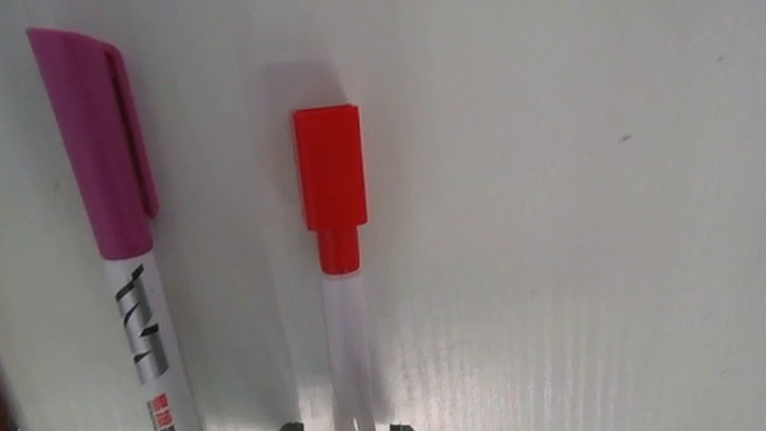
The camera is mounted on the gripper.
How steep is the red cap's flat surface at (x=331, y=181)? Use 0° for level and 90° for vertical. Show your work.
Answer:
Normal (right, down, forward): (0.25, 0.25, -0.93)
Up: (0.22, 0.19, -0.96)
Result: 4°
